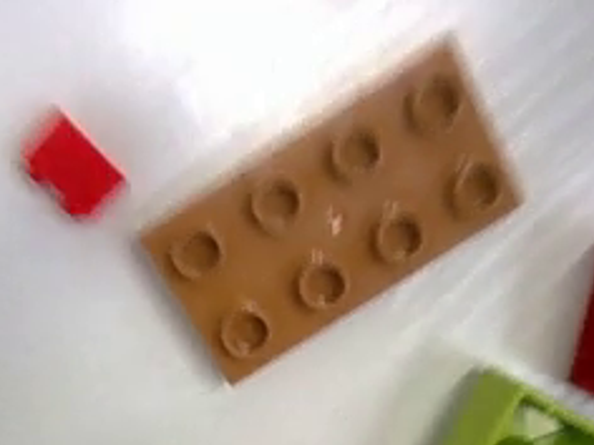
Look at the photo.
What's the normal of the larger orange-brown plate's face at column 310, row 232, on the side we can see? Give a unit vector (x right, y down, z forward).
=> [0.14, 0.06, -0.99]
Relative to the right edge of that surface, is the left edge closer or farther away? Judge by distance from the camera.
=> closer
